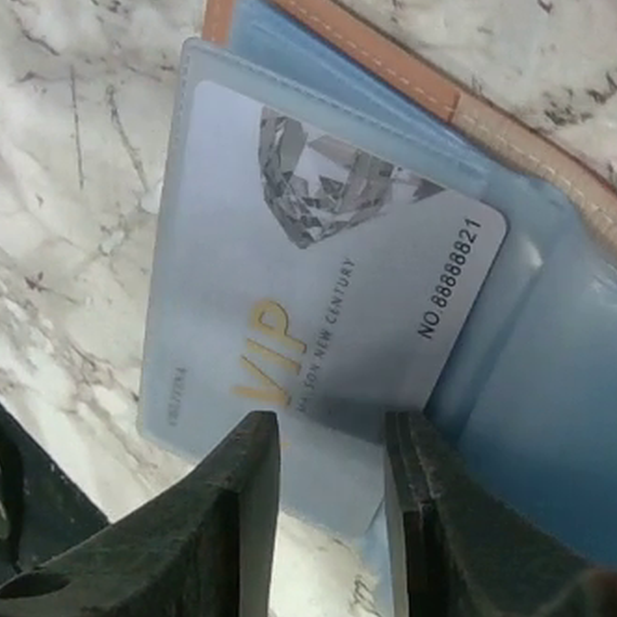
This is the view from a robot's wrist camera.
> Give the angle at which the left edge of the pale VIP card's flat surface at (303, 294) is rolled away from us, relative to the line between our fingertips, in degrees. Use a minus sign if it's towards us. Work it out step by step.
Normal (right, down, forward): [-0.48, 0.43, -0.76]
Line between the fingertips: [1.00, -0.01, -0.07]
Result: 26
